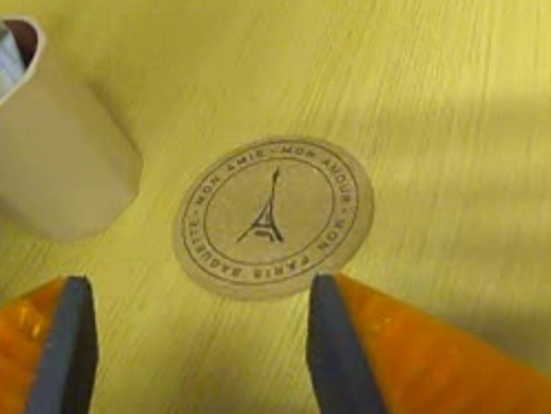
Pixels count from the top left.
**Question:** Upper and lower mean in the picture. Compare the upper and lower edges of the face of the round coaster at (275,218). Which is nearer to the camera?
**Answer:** The lower edge

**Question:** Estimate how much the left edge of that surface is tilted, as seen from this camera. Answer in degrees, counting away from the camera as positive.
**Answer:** 23

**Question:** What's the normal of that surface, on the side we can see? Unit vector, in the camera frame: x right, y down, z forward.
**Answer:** x=-0.35, y=-0.48, z=-0.80

